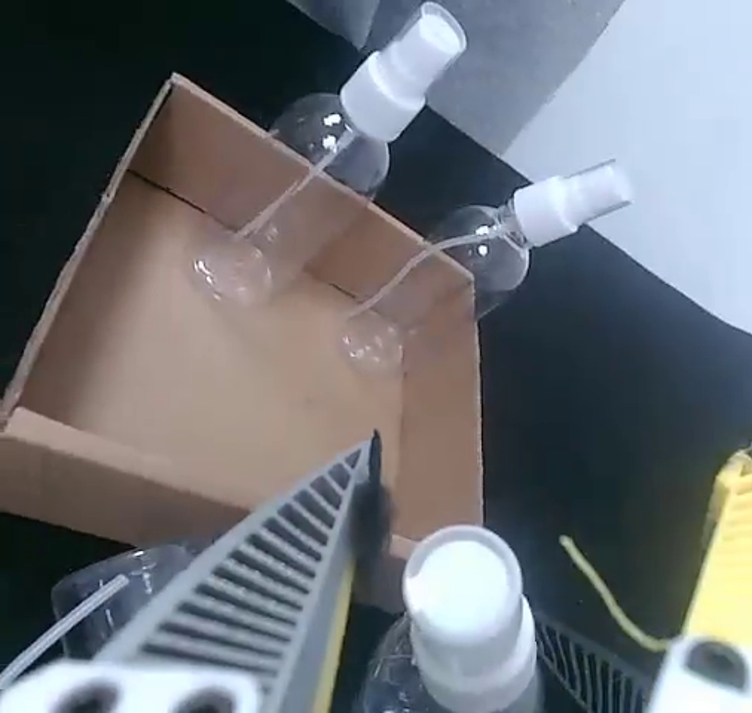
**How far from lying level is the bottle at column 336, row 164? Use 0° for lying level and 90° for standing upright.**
80°

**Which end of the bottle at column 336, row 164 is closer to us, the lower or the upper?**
upper

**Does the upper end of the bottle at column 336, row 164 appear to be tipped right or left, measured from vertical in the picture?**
right

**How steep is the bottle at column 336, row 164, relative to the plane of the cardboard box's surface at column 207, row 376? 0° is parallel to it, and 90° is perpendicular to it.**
79°

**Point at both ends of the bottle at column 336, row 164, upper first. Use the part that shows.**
column 445, row 10 and column 233, row 309

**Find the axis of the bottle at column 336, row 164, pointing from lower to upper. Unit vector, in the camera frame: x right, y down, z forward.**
(0.47, -0.40, -0.79)

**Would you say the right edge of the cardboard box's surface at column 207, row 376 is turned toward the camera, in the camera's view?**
no

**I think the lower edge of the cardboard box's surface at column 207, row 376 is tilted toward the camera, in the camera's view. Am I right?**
yes

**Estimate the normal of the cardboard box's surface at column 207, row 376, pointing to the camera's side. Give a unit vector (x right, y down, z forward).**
(0.58, -0.48, -0.66)

